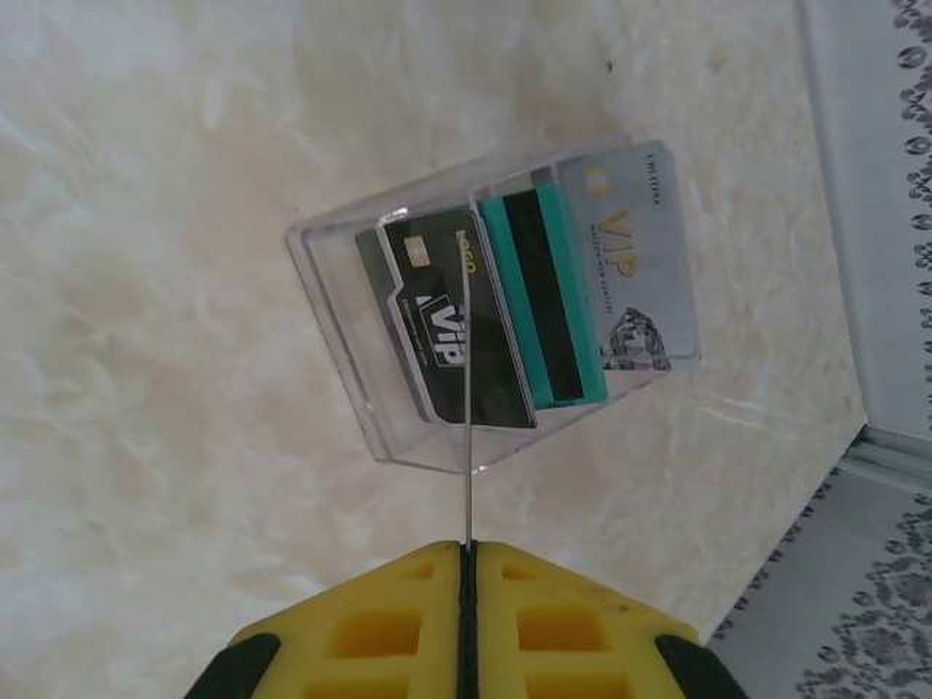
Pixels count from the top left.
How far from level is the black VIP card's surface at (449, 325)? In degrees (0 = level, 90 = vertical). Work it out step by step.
Normal (right, down, forward): [-0.47, 0.46, -0.75]
Up: [0.54, 0.17, -0.82]
Result: 64 degrees
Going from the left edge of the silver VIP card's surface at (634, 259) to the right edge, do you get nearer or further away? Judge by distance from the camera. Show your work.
Normal (right, down, forward): [-0.48, 0.47, -0.74]
Result: Nearer
